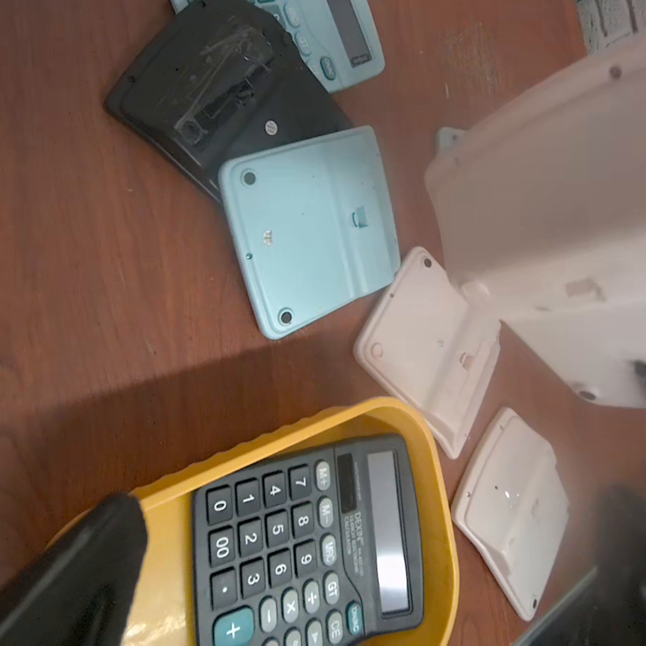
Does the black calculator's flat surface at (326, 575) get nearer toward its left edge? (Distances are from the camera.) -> yes
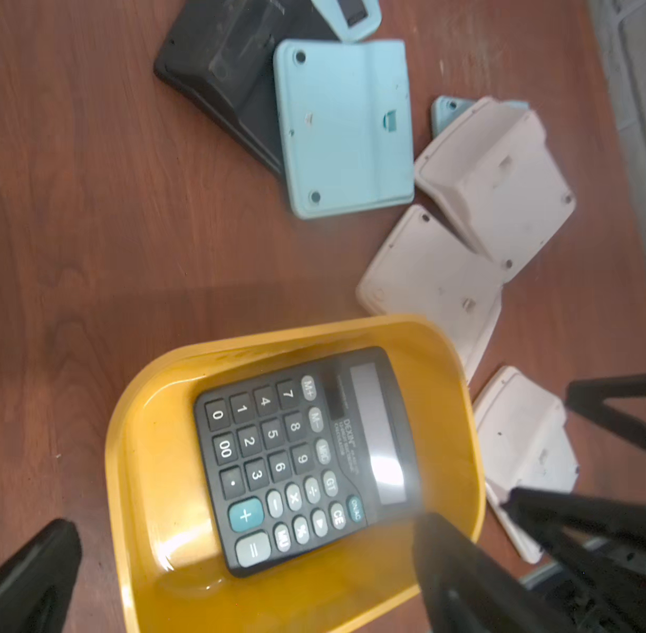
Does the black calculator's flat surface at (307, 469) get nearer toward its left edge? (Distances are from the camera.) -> yes
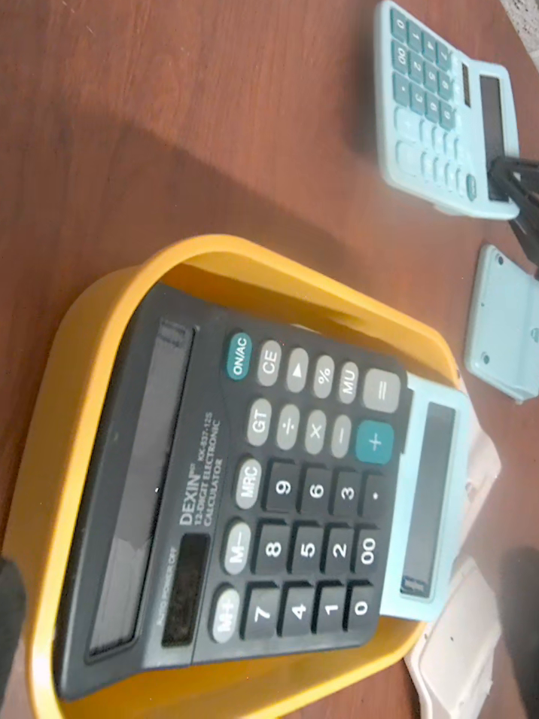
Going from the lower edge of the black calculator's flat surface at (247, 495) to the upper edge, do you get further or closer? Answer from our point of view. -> closer
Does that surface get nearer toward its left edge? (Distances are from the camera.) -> yes
